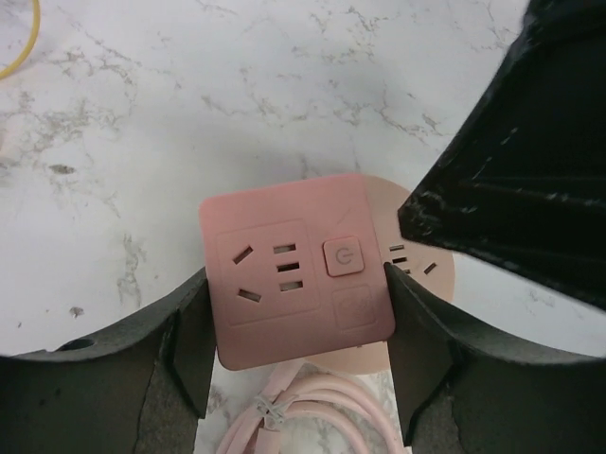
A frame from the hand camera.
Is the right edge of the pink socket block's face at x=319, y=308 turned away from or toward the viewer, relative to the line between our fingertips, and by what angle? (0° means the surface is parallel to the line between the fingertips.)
2 degrees away
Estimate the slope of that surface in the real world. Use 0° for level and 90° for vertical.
7 degrees
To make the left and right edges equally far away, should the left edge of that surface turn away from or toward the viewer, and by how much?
turn it 3 degrees away from the viewer
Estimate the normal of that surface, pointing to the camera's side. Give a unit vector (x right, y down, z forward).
(0.01, -0.20, -0.98)
